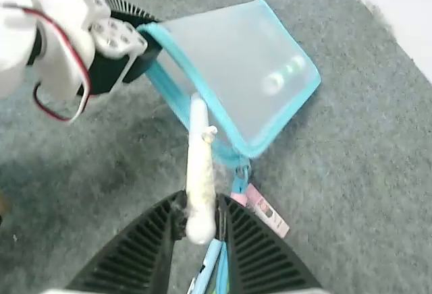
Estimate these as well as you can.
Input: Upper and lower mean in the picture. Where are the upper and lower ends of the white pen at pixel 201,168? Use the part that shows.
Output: 199,93 and 202,244
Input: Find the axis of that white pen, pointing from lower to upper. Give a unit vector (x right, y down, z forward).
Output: [-0.05, -0.59, 0.81]
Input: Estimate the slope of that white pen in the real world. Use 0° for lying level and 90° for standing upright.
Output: 35 deg.
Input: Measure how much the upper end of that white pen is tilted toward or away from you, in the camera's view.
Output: Away from me by 54 deg.
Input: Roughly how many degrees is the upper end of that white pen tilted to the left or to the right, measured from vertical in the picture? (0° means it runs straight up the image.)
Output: To the left by 1 deg.
